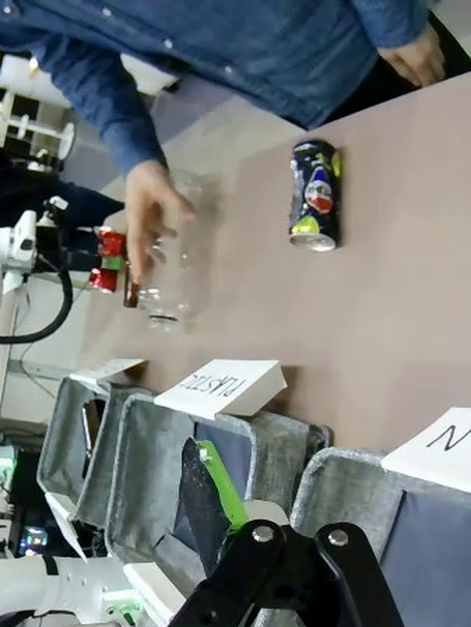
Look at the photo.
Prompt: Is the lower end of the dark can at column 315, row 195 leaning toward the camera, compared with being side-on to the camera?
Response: yep

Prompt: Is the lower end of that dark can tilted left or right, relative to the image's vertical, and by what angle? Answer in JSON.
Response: {"direction": "left", "degrees": 1}

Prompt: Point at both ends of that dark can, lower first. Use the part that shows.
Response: column 313, row 250 and column 315, row 140

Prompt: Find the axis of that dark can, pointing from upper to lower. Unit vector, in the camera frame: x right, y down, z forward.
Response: x=-0.13, y=0.98, z=-0.13

